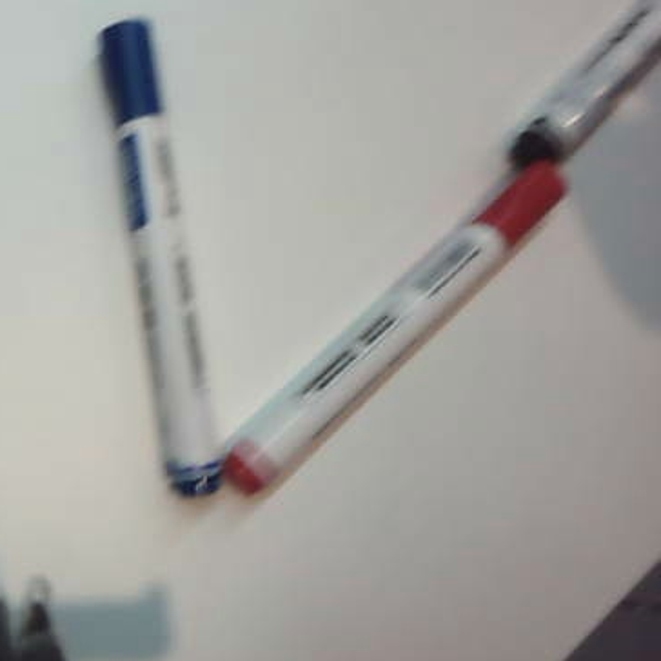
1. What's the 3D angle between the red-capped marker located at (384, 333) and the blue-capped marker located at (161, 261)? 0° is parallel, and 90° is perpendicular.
58°
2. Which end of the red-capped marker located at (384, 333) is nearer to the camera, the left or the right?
left
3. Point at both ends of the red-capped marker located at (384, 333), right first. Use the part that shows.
(557, 170) and (230, 479)
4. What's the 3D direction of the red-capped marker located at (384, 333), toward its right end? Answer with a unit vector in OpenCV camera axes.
(0.67, -0.64, 0.38)
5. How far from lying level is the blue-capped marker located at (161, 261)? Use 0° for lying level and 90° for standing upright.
4°
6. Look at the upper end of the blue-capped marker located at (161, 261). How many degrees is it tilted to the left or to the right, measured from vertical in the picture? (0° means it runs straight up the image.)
9° left
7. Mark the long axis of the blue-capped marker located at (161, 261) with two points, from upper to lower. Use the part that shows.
(123, 21) and (198, 495)
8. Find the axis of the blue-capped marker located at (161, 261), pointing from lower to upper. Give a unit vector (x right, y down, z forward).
(-0.16, -0.99, -0.02)
